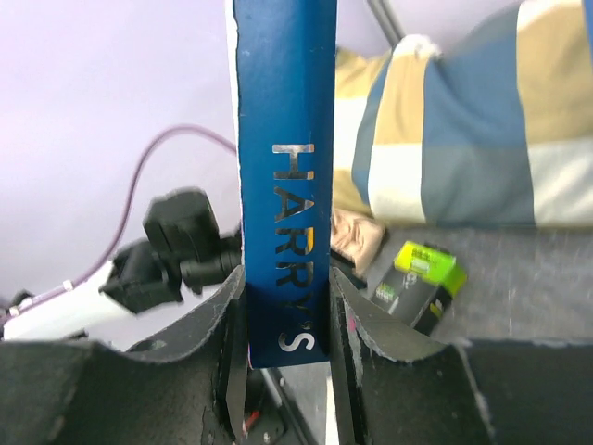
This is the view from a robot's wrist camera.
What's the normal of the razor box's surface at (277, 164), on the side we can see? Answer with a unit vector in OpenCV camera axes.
(0.04, 0.31, -0.95)
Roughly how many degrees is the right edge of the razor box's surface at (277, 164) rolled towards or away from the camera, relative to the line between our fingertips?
2 degrees away from the camera
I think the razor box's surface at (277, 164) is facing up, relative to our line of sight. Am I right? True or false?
False
